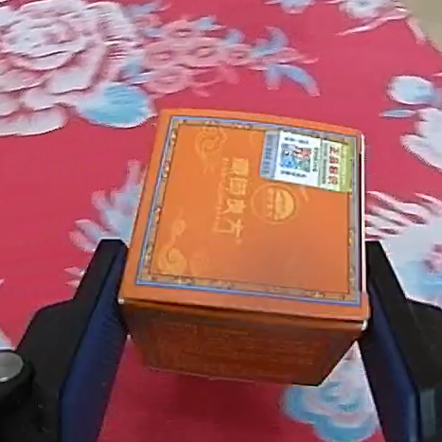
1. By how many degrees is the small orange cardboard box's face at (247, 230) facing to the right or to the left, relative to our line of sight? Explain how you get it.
Normal (right, down, forward): [0.03, -0.45, -0.89]
Result: 4° right
